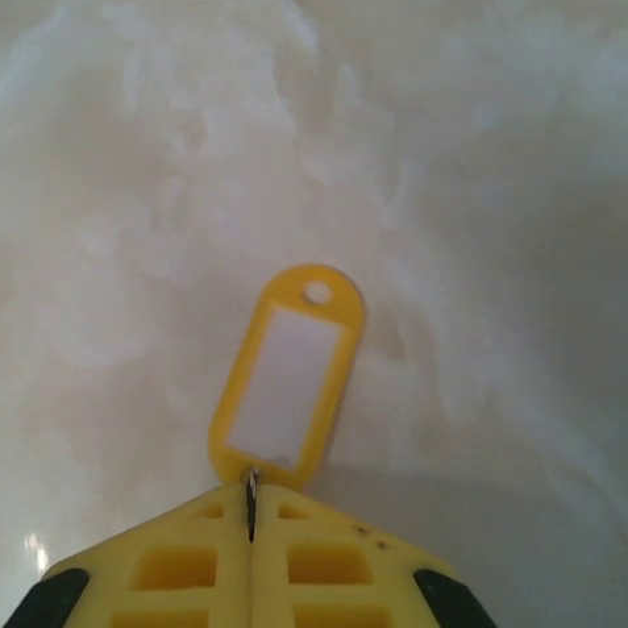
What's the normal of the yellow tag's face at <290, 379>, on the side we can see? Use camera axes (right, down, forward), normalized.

(-0.03, -0.30, -0.95)

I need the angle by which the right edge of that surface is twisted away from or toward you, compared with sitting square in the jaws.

8 degrees toward.

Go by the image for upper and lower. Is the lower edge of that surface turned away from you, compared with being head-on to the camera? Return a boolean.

False

